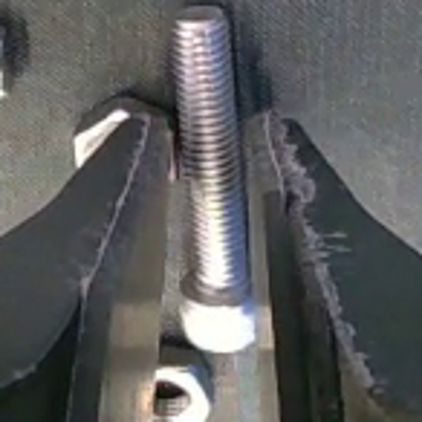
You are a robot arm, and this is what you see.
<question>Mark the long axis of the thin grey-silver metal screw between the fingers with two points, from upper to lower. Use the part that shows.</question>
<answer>(201, 6) and (224, 354)</answer>
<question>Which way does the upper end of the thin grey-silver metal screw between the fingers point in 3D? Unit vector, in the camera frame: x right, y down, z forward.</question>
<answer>x=-0.06, y=-0.85, z=-0.52</answer>
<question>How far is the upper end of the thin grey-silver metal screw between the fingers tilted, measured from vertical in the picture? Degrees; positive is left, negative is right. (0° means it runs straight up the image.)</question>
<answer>4</answer>
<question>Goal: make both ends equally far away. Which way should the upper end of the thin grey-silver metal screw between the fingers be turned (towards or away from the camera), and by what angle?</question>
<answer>turn it 31° away from the camera</answer>
